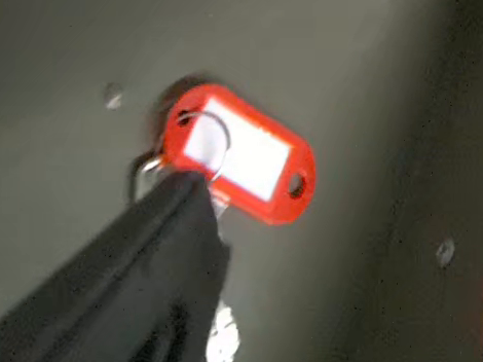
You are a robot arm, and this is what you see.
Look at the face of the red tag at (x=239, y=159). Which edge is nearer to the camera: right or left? the left edge
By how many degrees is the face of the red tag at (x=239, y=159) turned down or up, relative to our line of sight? down by 1 degree
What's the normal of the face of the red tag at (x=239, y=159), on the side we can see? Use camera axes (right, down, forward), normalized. (0.49, 0.04, -0.87)
